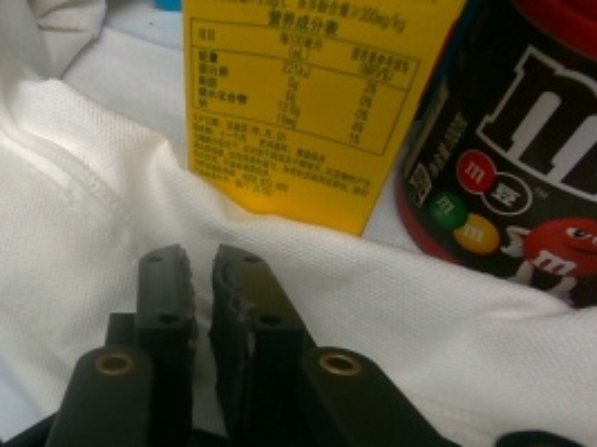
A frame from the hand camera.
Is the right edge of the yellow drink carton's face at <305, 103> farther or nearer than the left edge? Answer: Nearer.
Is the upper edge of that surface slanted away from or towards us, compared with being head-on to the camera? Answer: Towards us.
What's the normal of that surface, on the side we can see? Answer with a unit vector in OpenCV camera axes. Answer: (-0.25, 0.66, -0.71)
